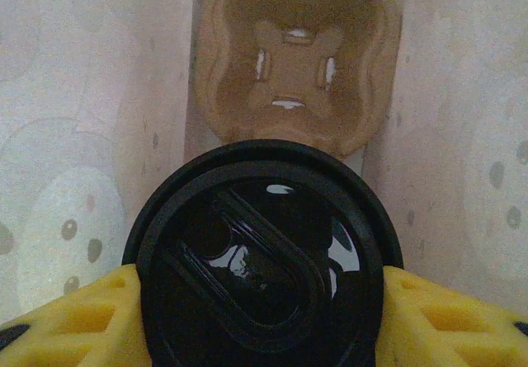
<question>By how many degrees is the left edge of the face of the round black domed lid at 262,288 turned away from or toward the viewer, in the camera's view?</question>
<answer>5° away</answer>
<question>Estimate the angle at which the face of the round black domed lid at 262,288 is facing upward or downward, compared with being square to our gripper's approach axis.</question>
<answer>36° up</answer>
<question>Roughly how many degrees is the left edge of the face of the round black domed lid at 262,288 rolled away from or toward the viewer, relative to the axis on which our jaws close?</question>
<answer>4° away</answer>
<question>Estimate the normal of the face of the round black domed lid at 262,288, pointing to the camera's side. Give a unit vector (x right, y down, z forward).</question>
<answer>[-0.08, -0.13, -0.99]</answer>
